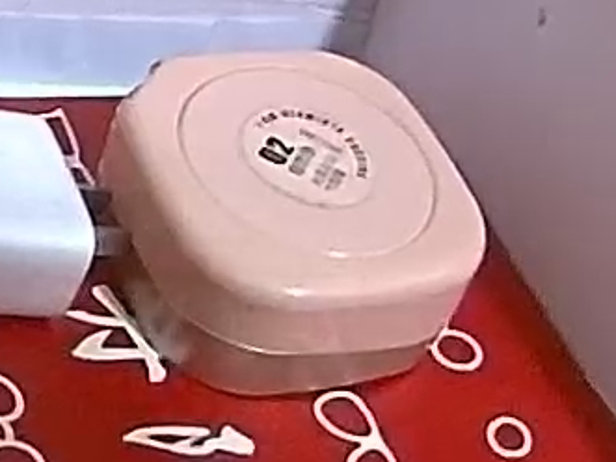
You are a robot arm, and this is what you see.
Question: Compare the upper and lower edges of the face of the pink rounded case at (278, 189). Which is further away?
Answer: Upper

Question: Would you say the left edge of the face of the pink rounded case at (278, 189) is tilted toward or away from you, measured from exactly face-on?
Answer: Toward

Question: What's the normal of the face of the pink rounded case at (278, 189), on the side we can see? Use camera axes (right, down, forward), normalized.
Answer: x=0.31, y=-0.67, z=-0.67

